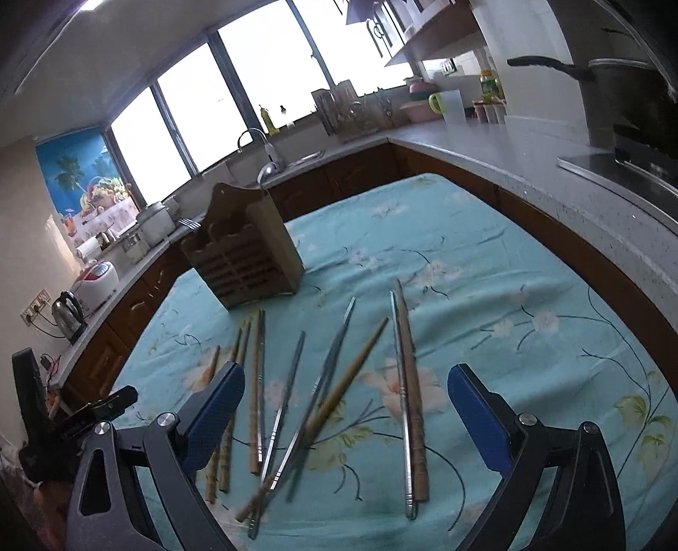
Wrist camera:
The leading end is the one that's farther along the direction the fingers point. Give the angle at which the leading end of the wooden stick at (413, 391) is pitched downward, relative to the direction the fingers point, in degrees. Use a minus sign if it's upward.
-23
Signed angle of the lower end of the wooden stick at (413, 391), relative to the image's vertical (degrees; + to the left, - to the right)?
-6
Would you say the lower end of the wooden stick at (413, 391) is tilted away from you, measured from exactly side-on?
No
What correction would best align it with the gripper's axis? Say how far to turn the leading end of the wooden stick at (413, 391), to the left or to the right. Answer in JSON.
{"turn": "left", "degrees": 4}
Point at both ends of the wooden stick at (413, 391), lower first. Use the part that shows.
(422, 501) and (397, 280)
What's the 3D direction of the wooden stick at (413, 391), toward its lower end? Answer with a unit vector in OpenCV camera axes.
x=-0.08, y=0.56, z=-0.83
